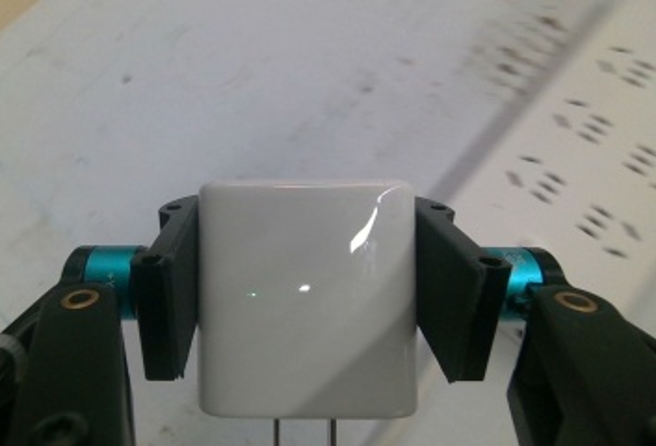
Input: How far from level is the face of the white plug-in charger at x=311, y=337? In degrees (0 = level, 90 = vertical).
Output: 16 deg
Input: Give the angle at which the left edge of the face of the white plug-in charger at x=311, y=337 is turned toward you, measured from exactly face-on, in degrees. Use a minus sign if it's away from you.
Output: 4
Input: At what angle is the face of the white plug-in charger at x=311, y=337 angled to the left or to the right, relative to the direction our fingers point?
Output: 2 deg to the left
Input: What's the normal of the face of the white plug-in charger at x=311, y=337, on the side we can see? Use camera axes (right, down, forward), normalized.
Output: [0.11, 0.00, -0.99]
